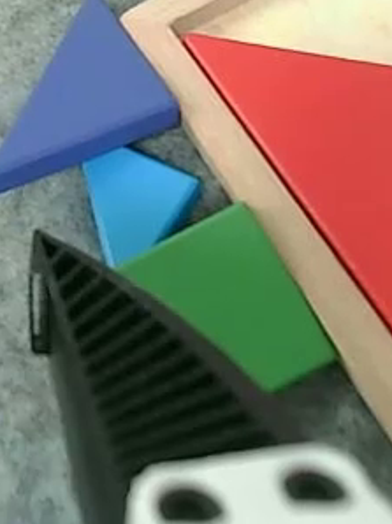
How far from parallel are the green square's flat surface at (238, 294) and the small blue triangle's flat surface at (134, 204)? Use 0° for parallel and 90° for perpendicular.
6°.
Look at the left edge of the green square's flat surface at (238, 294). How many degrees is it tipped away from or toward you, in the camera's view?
3° away.
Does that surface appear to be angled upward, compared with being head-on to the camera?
Yes.
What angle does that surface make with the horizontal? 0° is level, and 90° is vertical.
5°.
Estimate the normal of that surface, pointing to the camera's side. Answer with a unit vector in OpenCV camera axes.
(-0.10, -0.25, -0.96)
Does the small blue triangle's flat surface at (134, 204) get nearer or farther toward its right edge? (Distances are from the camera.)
Nearer.
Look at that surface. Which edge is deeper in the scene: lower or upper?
Upper.
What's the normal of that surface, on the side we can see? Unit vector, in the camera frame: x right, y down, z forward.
(-0.08, -0.34, -0.94)
